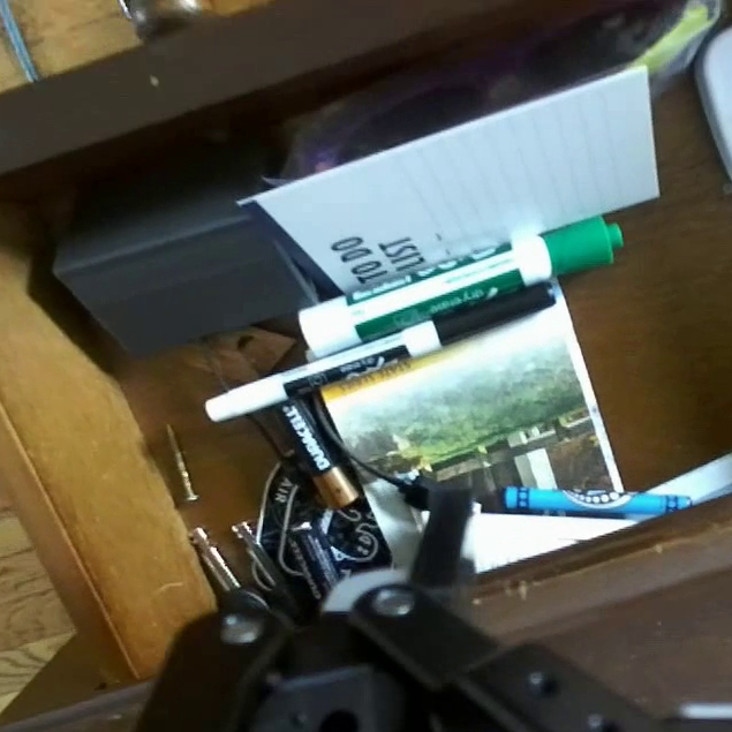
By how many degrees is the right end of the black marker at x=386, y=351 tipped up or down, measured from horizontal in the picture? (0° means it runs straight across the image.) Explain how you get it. Ends: right x=555, y=293; left x=206, y=412
Result: up by 19°
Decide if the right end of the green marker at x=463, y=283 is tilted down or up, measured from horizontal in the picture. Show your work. Ends: right x=620, y=232; left x=303, y=335
Result: up
